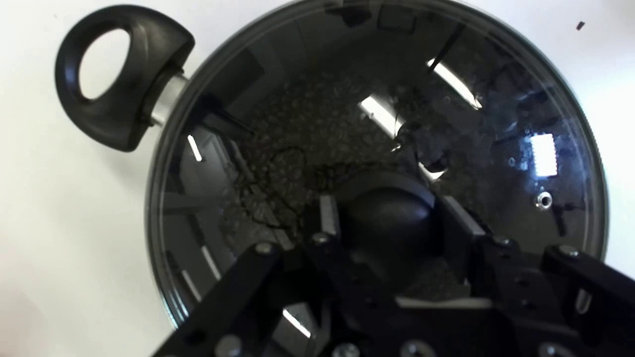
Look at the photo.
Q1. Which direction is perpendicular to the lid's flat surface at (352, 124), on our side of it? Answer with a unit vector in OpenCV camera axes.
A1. (0.00, -0.05, -1.00)

